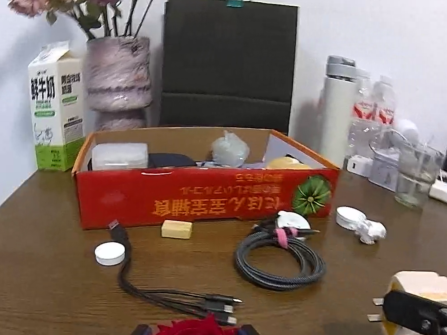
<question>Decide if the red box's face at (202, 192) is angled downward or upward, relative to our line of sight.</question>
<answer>down</answer>
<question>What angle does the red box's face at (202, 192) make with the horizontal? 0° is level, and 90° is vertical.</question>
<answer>88°</answer>
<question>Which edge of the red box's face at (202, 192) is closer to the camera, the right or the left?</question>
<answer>the left edge</answer>
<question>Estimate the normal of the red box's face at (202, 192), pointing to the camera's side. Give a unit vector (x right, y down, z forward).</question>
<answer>[0.26, 0.36, -0.90]</answer>
